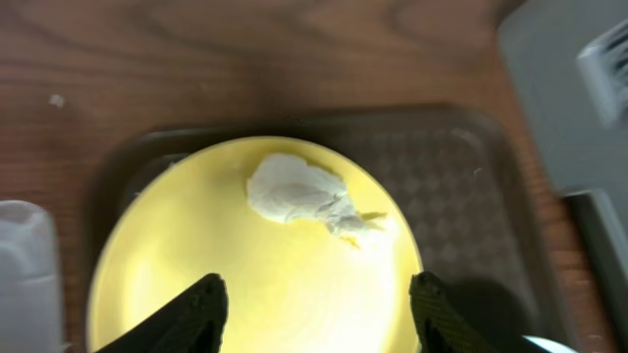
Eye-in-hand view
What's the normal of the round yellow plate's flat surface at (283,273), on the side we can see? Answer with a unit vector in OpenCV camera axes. [0.19, -0.21, -0.96]
